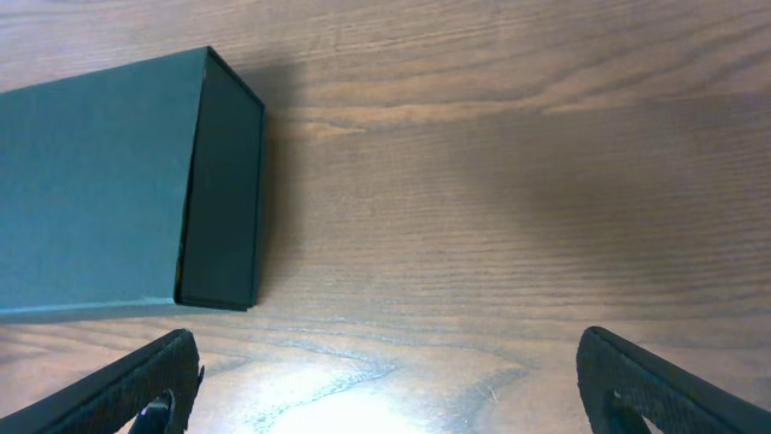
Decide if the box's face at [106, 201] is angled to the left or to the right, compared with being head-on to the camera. To the left.
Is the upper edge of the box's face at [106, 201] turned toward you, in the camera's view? Nope.
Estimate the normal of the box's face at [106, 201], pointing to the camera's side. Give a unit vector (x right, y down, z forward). (-0.22, -0.29, -0.93)
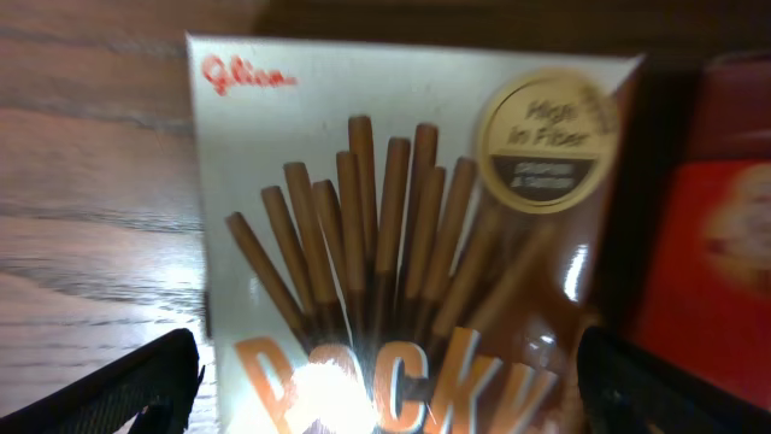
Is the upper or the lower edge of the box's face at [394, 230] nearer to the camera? The upper edge.
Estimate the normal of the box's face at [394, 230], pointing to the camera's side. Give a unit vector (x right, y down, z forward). (0.03, 0.23, -0.97)
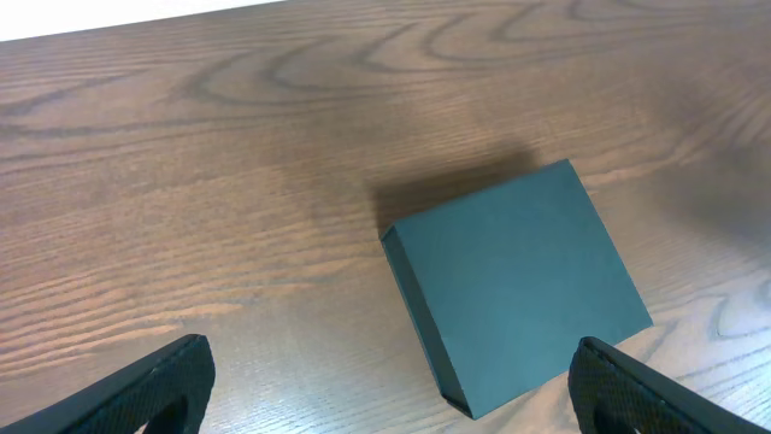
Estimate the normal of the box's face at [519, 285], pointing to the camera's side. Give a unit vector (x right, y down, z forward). (0.15, -0.26, -0.95)
